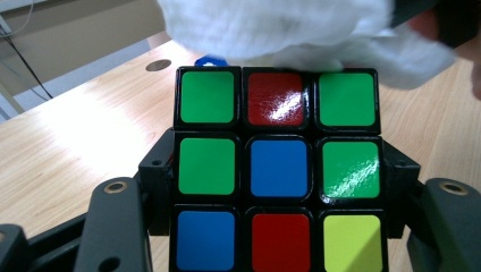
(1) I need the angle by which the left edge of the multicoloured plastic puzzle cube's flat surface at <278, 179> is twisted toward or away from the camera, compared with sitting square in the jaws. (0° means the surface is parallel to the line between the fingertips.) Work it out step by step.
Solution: Normal (right, down, forward): [-0.05, -0.08, -1.00]
Line between the fingertips: [1.00, 0.00, 0.00]
Result: 3 deg away
